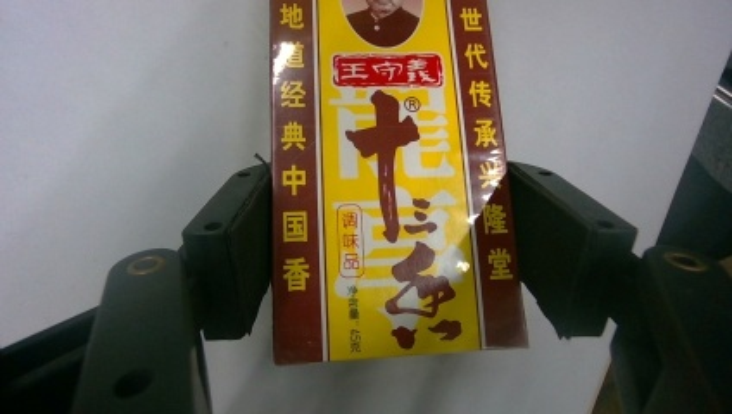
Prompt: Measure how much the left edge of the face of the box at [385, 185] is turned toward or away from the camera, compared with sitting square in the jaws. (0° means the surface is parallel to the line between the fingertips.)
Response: Toward by 6 degrees.

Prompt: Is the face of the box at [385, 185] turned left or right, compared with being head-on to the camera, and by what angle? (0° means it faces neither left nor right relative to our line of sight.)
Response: Right by 9 degrees.

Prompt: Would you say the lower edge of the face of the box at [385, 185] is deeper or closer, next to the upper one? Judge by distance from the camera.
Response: Closer.

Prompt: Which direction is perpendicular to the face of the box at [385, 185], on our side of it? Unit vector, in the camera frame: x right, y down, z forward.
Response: (0.10, -0.19, -0.98)

